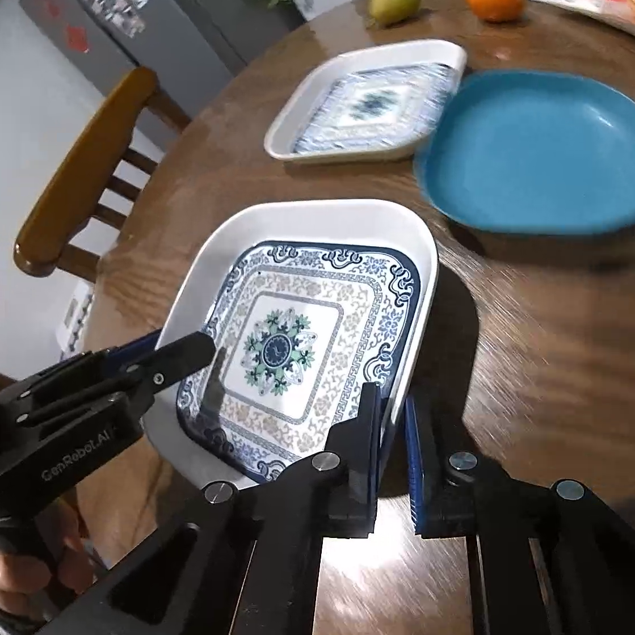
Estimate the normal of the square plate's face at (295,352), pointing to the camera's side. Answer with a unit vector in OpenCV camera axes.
(-0.53, -0.35, -0.77)
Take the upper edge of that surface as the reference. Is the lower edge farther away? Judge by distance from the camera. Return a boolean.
False
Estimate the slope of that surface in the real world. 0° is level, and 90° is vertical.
1 deg
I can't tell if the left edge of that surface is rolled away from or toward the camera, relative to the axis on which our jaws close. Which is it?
Away
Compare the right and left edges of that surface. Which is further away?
Left
